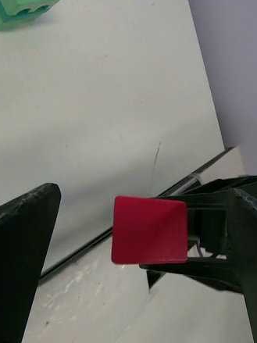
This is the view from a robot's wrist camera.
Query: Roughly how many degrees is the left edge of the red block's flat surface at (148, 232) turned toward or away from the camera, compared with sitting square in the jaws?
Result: 35 degrees toward
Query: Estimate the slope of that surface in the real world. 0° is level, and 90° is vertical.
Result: 14 degrees
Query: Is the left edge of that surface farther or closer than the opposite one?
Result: Closer
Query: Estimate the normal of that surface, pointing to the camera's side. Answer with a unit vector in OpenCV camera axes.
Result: x=0.51, y=-0.18, z=-0.84
